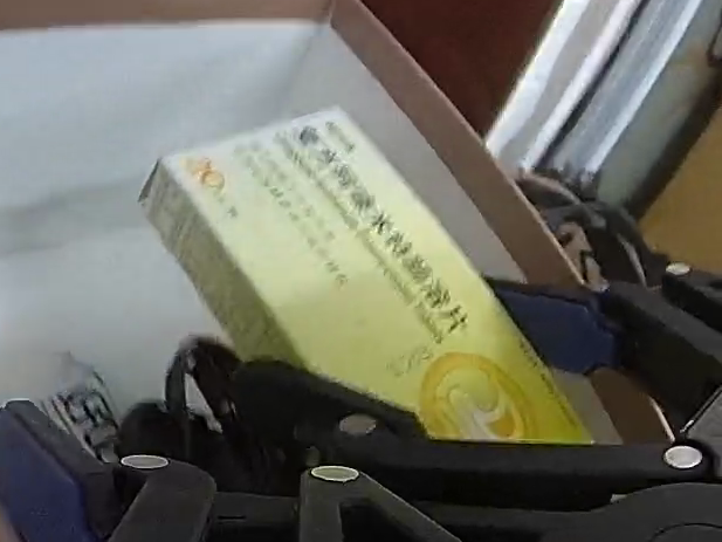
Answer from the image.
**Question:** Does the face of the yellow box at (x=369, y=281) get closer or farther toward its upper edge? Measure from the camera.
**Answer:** Farther.

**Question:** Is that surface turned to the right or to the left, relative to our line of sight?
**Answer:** Right.

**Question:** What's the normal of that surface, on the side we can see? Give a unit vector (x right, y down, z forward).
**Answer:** (0.41, -0.59, -0.70)

